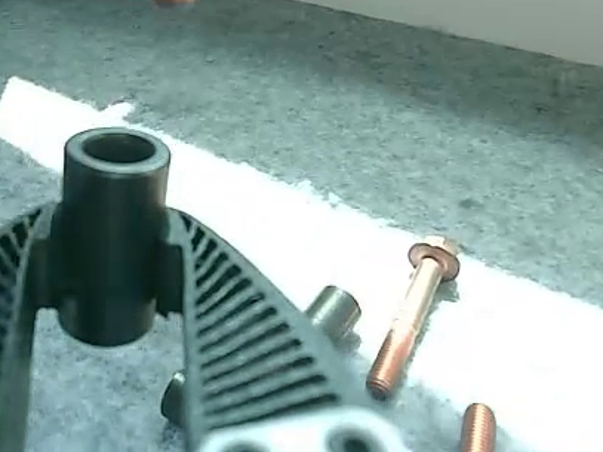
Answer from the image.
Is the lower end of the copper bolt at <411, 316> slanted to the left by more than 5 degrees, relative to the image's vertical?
Yes
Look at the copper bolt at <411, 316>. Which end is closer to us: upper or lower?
The lower end
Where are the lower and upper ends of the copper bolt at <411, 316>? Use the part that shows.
<376, 397> and <444, 238>
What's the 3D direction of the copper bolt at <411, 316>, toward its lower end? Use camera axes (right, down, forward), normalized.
[-0.42, 0.65, -0.63]
